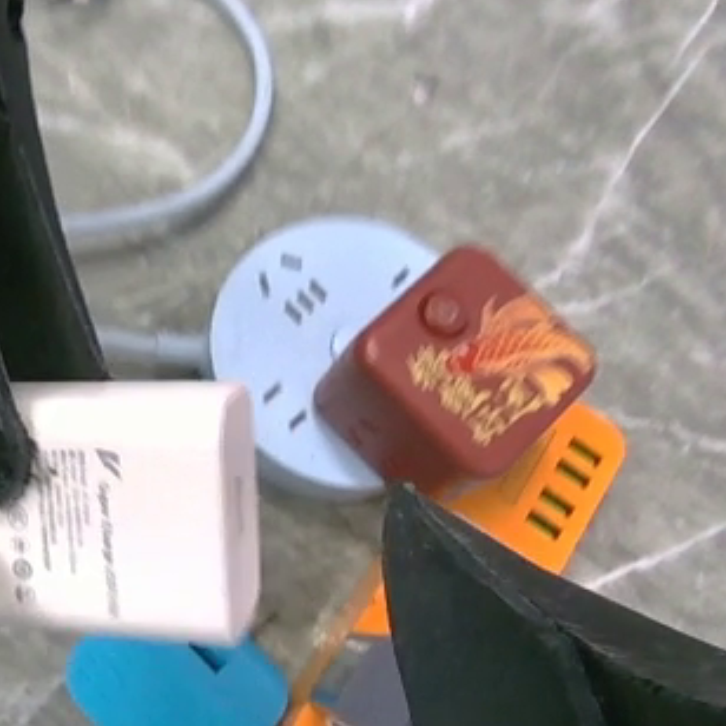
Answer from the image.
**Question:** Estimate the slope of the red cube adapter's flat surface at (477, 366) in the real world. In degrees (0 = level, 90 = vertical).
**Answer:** 1°

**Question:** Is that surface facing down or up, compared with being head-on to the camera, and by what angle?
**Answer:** 20° up

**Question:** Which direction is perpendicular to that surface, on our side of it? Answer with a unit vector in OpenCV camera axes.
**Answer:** (0.28, -0.33, -0.90)

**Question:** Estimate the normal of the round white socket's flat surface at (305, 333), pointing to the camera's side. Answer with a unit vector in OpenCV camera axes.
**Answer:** (0.26, -0.32, -0.91)

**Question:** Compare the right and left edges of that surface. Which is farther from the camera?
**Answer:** right

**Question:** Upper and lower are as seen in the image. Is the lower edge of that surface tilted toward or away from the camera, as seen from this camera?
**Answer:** toward

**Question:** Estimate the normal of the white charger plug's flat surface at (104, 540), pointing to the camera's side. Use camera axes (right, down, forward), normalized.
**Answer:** (-0.09, 0.18, -0.98)

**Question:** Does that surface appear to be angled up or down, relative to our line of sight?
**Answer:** down

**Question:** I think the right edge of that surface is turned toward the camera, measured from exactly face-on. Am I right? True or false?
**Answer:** true

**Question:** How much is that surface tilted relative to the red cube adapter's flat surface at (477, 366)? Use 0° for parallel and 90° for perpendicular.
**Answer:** 37°

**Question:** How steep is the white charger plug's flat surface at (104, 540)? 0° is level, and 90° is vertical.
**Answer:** 36°

